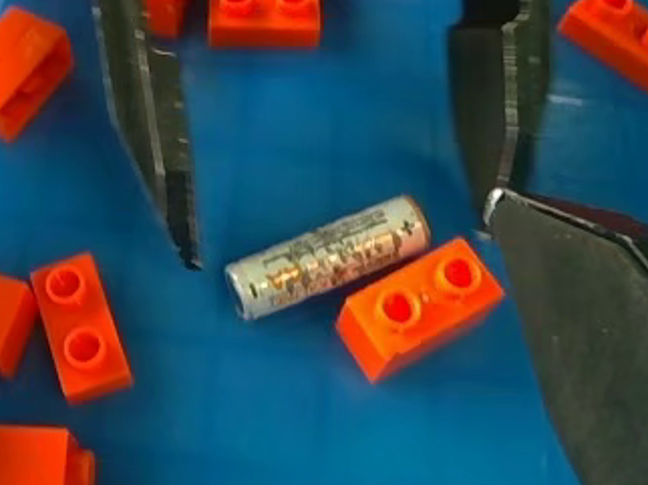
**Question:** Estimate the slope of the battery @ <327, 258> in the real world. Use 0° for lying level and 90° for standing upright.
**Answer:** 6°

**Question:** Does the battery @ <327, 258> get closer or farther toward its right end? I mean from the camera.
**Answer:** farther

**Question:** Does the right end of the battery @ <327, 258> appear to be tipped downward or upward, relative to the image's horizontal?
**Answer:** up

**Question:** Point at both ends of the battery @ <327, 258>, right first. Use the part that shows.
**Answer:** <424, 216> and <233, 299>

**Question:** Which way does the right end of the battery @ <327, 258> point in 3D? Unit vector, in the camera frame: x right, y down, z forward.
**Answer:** [0.90, -0.40, 0.20]

